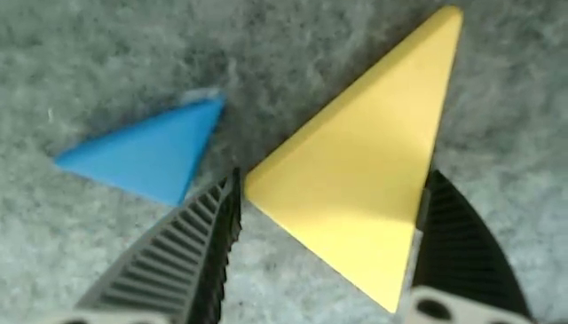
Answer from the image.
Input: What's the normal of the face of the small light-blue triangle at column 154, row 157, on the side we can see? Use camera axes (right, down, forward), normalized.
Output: (0.04, 0.45, -0.89)
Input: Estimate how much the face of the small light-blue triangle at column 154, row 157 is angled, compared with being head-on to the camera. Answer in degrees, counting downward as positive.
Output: 27
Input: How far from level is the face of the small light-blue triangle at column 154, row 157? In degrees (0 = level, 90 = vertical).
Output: 3°
